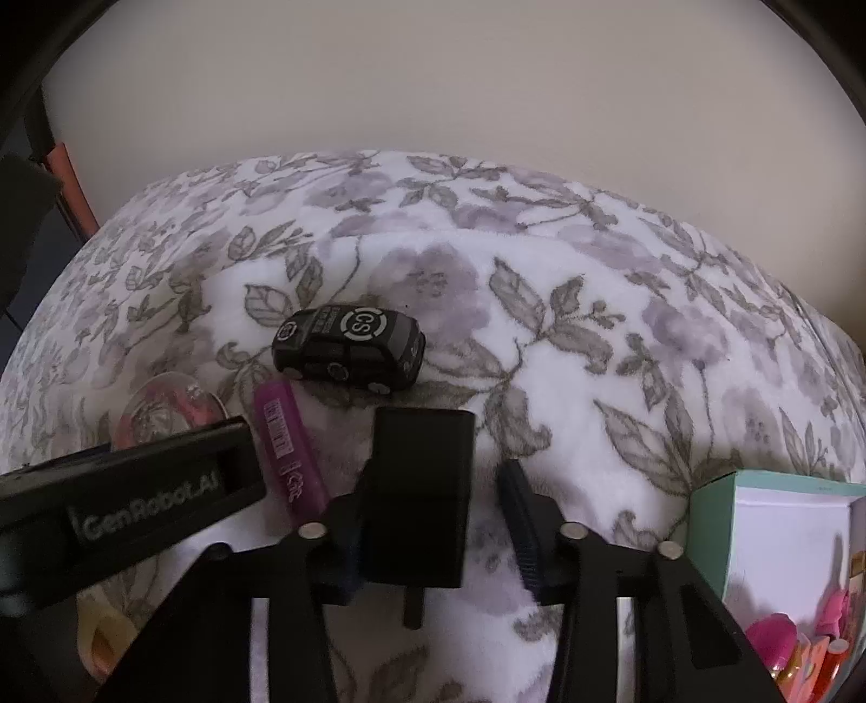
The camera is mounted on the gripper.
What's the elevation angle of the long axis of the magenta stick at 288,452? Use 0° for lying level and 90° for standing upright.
1 degree
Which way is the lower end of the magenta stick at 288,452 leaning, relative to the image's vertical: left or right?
Right
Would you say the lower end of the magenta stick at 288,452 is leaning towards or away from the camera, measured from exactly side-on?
Towards
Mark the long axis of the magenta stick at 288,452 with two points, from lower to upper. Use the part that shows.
314,520 and 267,382
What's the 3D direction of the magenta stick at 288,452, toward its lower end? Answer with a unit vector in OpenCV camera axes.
(0.48, 0.70, -0.52)
